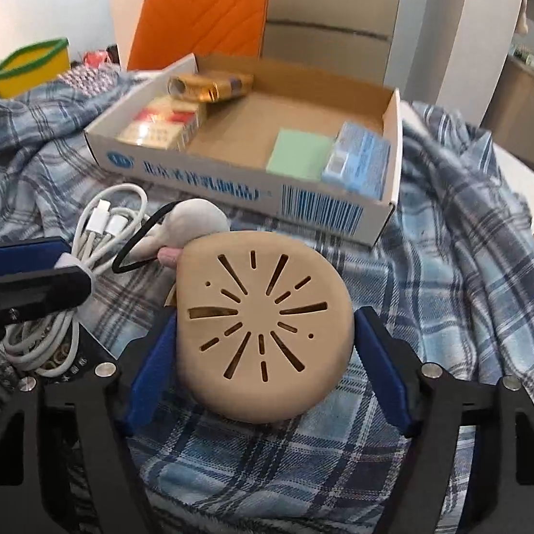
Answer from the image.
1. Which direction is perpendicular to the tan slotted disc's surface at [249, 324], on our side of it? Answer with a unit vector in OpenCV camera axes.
[0.03, -0.42, -0.91]
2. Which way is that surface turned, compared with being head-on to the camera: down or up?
up
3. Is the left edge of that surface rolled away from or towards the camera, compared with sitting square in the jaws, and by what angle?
towards by 2 deg
